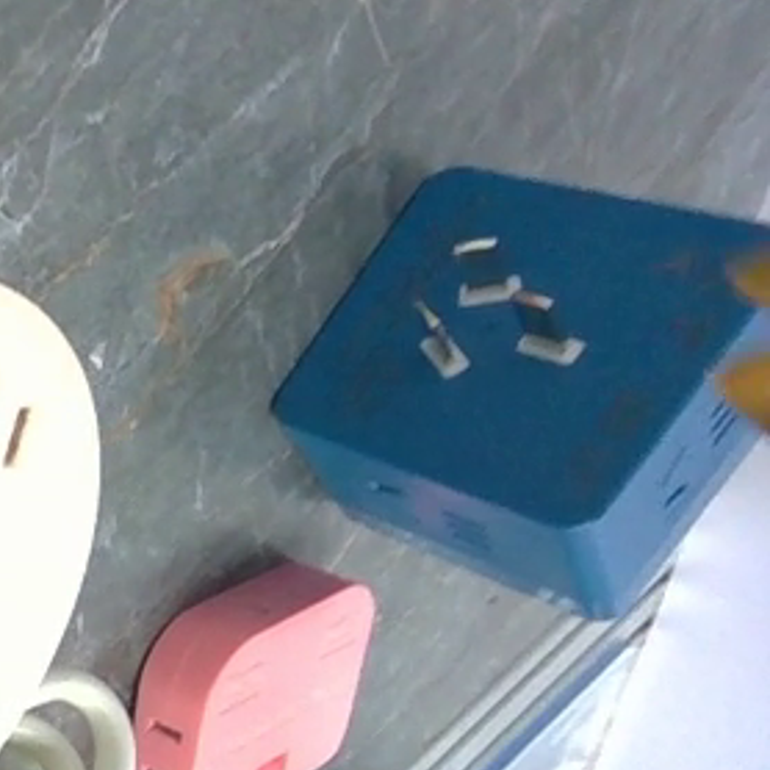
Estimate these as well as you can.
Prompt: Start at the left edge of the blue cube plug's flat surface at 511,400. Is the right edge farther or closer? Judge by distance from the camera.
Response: closer

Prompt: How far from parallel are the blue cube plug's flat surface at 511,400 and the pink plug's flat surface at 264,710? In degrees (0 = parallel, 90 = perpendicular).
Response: 85 degrees

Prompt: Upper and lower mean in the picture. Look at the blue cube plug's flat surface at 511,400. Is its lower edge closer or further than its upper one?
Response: closer

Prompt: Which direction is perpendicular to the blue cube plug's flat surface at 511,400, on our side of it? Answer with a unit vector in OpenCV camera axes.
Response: x=-0.20, y=-0.41, z=-0.89

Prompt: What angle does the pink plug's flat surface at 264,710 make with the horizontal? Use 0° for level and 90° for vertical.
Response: 6 degrees

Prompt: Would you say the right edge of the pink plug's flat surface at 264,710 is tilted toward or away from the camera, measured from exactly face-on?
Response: away from the camera

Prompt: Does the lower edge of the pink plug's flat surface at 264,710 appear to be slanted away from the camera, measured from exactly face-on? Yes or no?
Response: yes

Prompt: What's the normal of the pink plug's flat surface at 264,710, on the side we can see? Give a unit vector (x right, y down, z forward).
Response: x=0.87, y=0.27, z=-0.41

